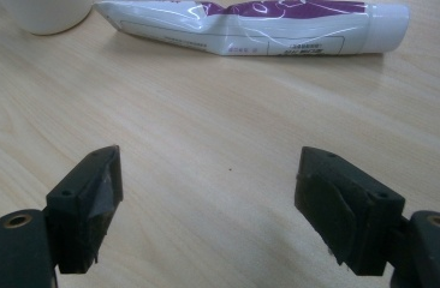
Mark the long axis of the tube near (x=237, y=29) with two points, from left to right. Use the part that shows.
(x=96, y=24) and (x=404, y=36)

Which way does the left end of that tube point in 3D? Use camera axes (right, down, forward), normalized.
[-0.99, -0.13, 0.07]

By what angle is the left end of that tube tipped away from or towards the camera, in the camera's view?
4° away

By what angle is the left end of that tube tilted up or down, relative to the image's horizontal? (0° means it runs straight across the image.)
2° up

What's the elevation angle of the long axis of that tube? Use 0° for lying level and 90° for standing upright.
1°

